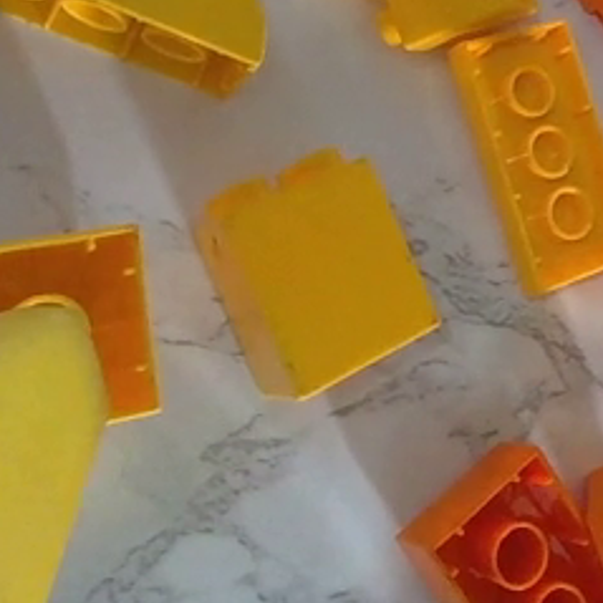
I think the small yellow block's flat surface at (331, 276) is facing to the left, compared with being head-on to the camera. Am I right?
no
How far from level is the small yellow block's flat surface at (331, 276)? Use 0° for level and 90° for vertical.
1°
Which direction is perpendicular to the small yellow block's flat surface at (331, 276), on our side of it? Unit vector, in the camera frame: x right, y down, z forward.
[0.23, -0.05, -0.97]
